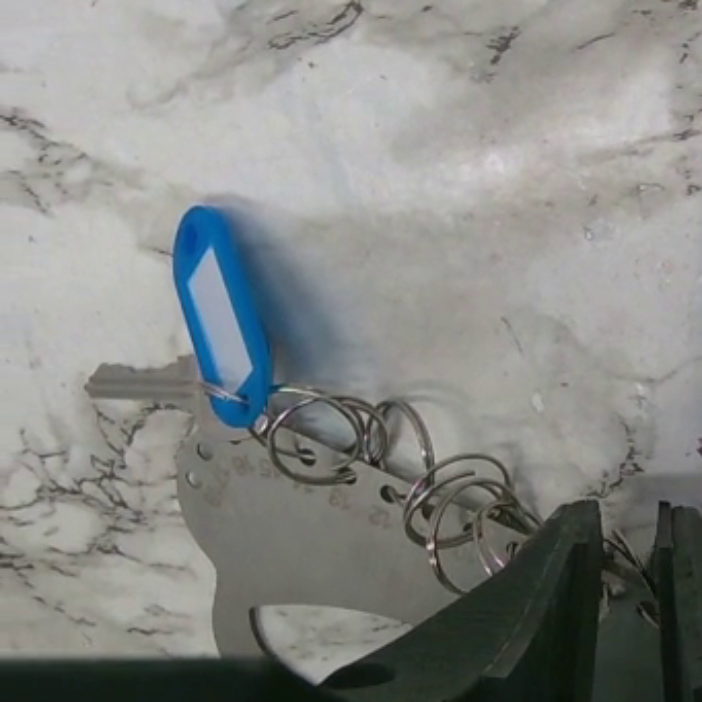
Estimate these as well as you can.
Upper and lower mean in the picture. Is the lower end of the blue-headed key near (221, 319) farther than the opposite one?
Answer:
no
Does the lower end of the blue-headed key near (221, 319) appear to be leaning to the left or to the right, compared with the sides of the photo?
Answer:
right
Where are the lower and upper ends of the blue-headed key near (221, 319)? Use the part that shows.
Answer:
(251, 425) and (189, 207)
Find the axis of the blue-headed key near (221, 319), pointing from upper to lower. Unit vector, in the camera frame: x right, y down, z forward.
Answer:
x=0.26, y=0.89, z=-0.37
